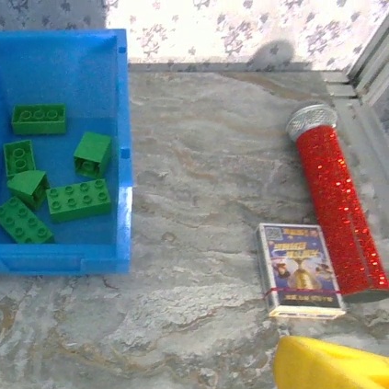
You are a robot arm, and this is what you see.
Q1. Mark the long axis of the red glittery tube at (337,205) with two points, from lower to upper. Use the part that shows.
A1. (367,293) and (309,122)

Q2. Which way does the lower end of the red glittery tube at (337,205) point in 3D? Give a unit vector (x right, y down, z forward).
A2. x=0.10, y=0.83, z=-0.54

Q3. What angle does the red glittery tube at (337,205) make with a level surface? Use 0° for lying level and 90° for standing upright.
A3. 1 deg.

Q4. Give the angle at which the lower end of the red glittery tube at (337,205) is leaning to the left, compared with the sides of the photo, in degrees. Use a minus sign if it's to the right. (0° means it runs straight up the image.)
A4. -19

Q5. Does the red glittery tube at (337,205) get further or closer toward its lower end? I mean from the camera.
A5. Closer.

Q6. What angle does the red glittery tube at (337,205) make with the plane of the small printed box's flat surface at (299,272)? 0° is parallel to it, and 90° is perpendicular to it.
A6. 2 deg.

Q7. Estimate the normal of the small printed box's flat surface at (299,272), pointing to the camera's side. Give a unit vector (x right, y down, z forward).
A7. x=0.19, y=-0.58, z=-0.80

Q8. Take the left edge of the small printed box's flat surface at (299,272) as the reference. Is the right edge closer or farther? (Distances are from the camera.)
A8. Farther.

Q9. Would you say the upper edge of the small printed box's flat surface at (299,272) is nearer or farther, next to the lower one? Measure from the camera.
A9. Farther.

